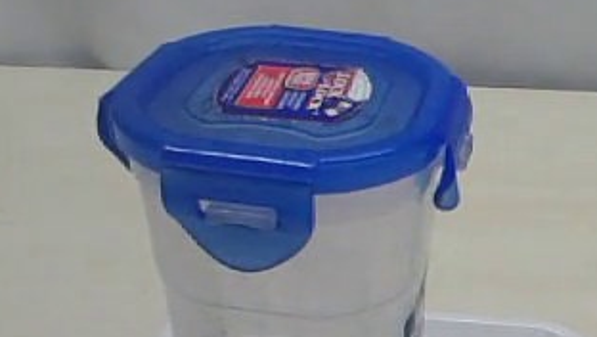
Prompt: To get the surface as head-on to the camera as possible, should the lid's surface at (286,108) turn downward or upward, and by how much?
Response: Turn it down by 65°.

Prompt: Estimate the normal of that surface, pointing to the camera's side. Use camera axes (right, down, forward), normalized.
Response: x=-0.05, y=-0.88, z=-0.48

